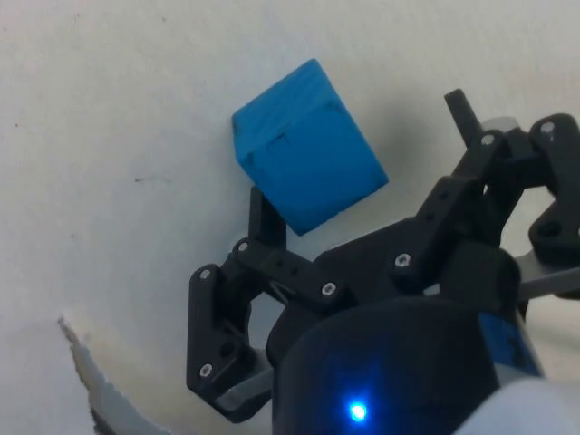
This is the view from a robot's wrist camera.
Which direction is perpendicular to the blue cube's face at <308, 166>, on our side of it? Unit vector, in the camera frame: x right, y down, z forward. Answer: [0.12, 0.54, -0.84]
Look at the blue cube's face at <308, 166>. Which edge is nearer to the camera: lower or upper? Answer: the upper edge
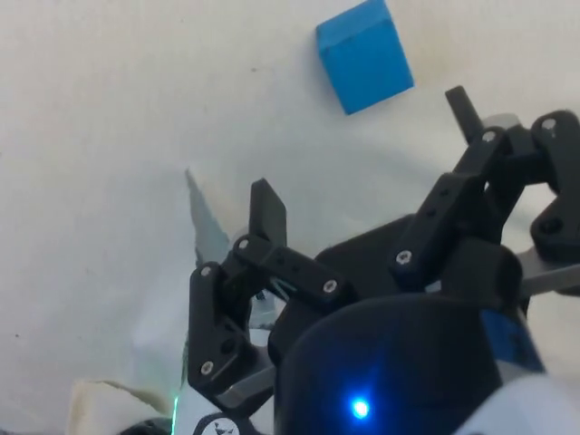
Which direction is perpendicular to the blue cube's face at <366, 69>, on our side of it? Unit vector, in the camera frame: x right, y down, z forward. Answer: [-0.01, 0.59, -0.81]
